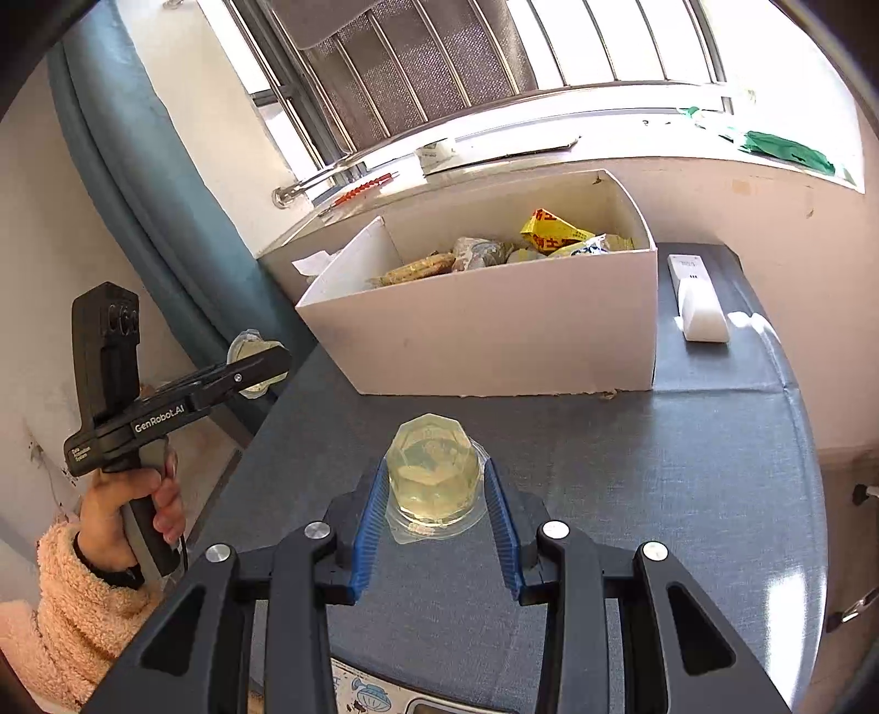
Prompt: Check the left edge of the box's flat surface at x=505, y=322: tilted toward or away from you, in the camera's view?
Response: away from me

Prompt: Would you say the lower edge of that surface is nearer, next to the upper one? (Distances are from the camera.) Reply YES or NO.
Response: NO

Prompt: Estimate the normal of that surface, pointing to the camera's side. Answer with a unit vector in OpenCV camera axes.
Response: [-0.28, 0.71, -0.64]

